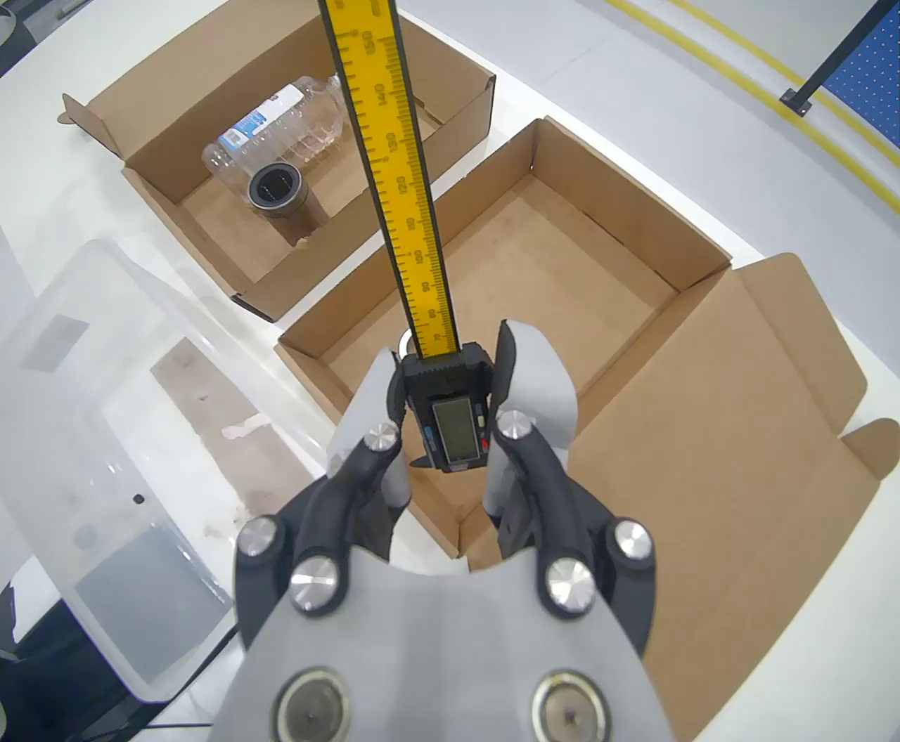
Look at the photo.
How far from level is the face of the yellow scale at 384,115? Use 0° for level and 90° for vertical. 50 degrees
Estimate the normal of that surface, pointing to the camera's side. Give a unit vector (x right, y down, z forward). (0.14, 0.62, -0.77)
